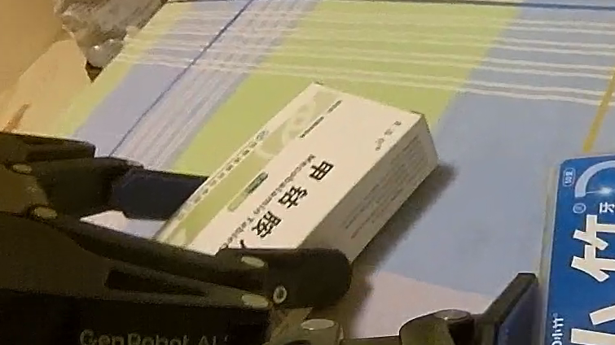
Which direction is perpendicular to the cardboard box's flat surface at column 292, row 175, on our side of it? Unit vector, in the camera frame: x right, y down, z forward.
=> [-0.41, -0.70, -0.58]
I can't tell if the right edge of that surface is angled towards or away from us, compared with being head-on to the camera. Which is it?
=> Towards us.
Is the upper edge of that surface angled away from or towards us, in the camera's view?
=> Away from us.
